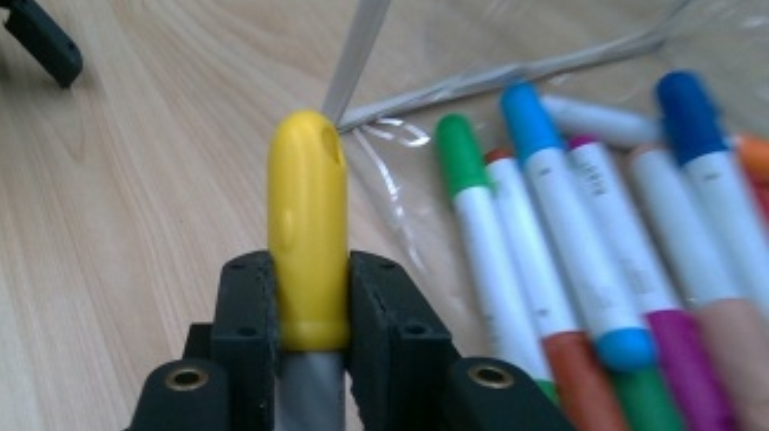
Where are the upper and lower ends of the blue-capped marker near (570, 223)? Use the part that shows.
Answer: (509, 87) and (636, 370)
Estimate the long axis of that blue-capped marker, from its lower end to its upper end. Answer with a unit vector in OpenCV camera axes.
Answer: [-0.15, -0.77, 0.62]
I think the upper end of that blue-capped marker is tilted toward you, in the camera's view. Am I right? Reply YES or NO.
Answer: NO
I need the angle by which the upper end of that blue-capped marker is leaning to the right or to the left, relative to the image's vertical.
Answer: 24° left
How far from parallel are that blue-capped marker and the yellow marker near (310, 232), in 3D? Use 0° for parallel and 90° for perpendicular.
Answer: 26°
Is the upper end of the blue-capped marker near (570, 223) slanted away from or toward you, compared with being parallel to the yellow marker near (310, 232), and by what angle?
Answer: 22° away
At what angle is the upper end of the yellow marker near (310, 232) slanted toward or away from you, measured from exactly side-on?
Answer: 12° away
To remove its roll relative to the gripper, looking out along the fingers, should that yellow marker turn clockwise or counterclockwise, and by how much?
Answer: Turn it 2° CW
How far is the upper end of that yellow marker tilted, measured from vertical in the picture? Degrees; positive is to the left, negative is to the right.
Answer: 2
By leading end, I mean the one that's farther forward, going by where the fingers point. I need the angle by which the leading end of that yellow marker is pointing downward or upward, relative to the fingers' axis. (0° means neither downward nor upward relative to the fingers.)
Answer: 63° up
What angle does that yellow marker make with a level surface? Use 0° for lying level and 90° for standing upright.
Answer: 26°
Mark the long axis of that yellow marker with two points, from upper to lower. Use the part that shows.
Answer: (305, 111) and (314, 351)
